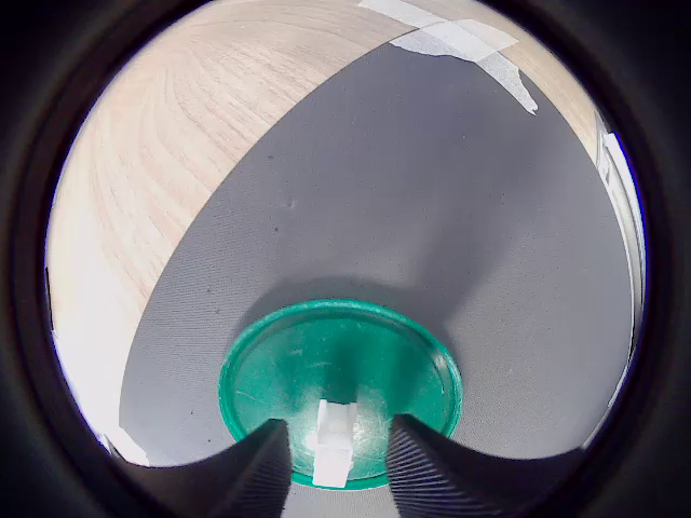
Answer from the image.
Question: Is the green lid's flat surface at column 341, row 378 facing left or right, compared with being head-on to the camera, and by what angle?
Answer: left by 4°

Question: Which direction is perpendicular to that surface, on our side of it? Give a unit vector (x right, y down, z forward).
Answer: [-0.05, 0.06, -1.00]

